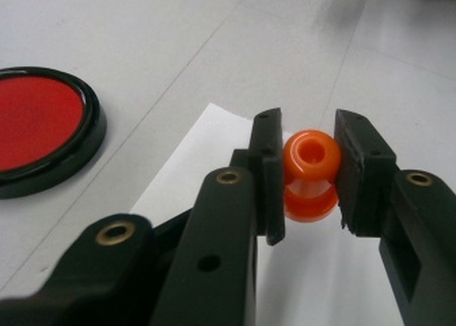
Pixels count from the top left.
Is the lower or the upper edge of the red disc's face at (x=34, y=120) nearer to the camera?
The lower edge.
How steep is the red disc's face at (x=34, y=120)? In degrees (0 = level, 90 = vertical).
1°.
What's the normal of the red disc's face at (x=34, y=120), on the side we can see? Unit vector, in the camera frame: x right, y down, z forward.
x=-0.02, y=-0.51, z=-0.86
